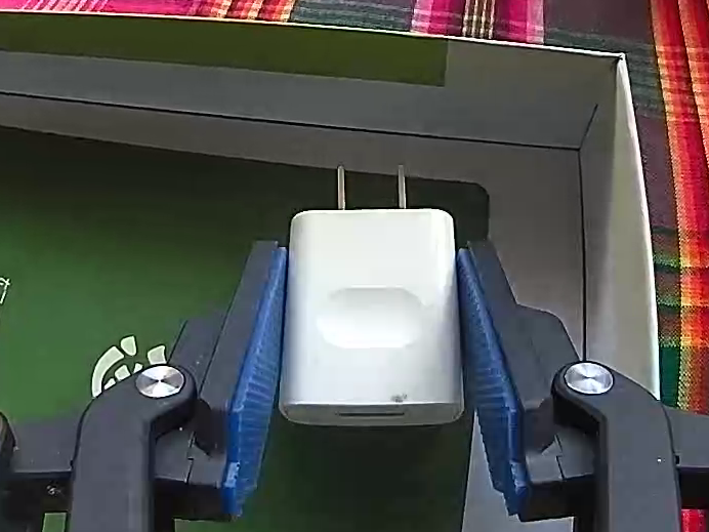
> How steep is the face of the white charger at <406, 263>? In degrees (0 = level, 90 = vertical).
2 degrees.
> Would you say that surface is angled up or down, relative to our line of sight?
Up.
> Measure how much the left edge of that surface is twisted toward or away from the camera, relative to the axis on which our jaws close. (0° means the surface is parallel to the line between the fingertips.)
1 degree away from the camera.
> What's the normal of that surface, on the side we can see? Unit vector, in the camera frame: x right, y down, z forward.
(-0.03, -0.44, -0.90)
